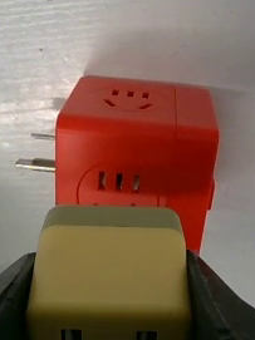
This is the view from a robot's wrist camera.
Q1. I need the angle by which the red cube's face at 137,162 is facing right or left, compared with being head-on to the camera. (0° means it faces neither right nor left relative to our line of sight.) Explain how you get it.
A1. Normal (right, down, forward): (-0.07, 0.39, -0.92)
Result: Left by 3°.

